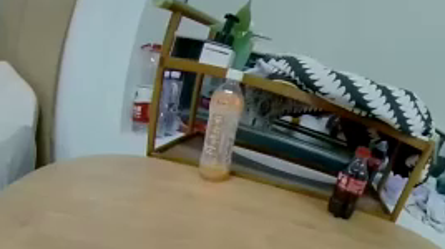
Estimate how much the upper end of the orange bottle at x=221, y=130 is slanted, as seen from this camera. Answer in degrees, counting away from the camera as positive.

-12

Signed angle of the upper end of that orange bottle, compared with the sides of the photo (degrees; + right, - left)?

13

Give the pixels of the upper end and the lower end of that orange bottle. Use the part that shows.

x=234, y=80 and x=211, y=180

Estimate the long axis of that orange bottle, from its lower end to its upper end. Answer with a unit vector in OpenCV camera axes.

x=0.22, y=-0.96, z=-0.18

